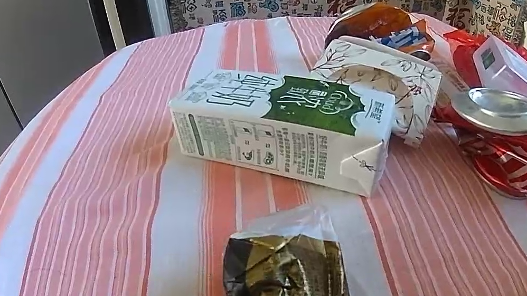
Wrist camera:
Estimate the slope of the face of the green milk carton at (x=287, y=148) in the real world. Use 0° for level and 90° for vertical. 88°.
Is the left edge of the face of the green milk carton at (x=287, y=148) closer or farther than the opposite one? Farther.
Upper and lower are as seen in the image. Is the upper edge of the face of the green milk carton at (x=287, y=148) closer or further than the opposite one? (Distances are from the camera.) Closer.
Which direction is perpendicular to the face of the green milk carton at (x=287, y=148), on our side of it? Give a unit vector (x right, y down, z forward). [-0.41, 0.57, -0.71]
